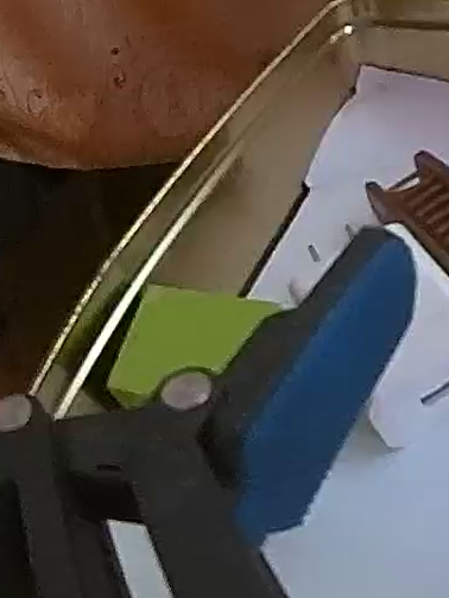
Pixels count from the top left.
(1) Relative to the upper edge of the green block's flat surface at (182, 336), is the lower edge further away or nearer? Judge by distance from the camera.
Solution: nearer
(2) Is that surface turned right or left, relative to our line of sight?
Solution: left
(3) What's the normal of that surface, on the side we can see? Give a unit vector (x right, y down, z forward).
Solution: x=-0.29, y=-0.67, z=-0.69
